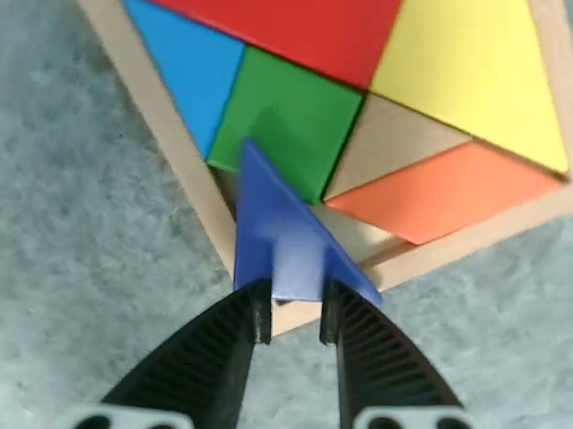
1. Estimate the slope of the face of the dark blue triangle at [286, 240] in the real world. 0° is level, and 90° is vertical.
6°
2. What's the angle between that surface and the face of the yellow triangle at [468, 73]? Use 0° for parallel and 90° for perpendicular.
8°
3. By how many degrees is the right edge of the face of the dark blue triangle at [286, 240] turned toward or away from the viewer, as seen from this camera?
Toward the viewer by 1°
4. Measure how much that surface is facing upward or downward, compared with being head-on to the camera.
Downward by 25°
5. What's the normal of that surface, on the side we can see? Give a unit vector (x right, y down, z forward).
[-0.02, 0.37, -0.93]
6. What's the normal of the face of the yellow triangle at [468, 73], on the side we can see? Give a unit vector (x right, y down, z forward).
[0.08, 0.29, -0.95]
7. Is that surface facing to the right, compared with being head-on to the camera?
Yes
